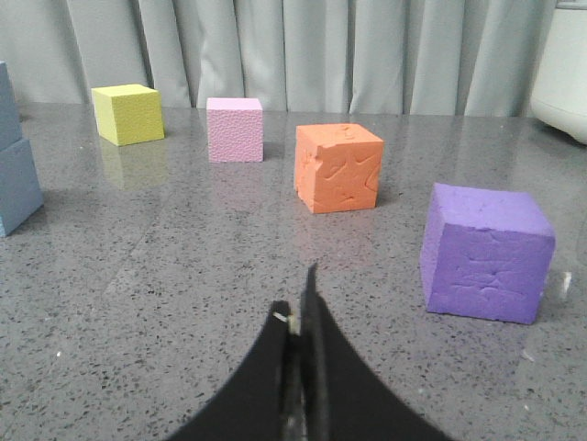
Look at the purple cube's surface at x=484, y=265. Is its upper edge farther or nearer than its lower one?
Nearer.
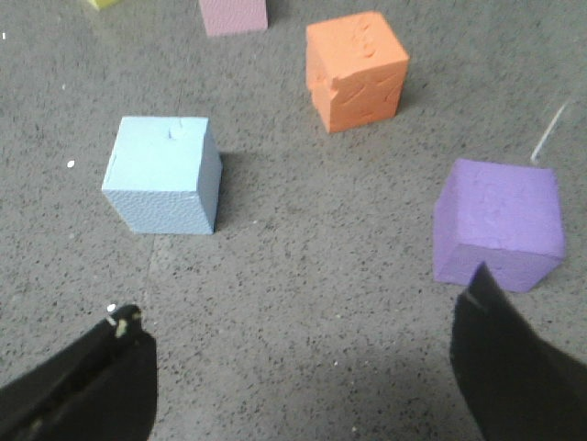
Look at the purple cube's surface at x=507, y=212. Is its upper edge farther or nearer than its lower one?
Farther.
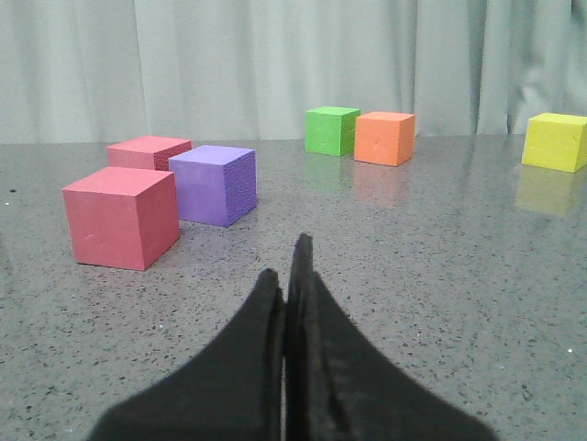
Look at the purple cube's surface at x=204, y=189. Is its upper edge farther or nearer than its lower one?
Nearer.
